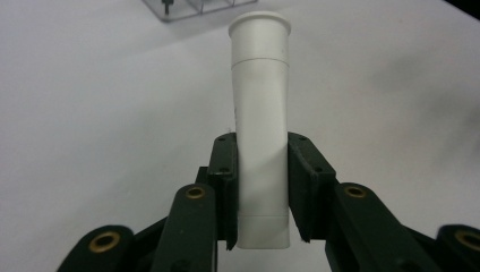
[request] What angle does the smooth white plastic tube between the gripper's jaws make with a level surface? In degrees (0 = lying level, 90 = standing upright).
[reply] 27°
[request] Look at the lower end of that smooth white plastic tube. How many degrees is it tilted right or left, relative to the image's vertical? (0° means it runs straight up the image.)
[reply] 2° right
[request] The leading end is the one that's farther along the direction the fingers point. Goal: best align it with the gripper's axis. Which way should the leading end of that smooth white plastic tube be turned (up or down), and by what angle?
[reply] Turn it 65° down
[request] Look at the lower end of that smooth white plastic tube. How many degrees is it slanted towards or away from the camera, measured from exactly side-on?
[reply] 9° towards
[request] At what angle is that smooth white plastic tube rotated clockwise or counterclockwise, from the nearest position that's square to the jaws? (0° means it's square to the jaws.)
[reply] 2° counterclockwise
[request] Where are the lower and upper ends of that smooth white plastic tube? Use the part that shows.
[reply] (264, 248) and (256, 11)
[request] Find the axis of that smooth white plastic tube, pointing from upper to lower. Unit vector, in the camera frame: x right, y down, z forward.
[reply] (0.02, 0.99, -0.11)
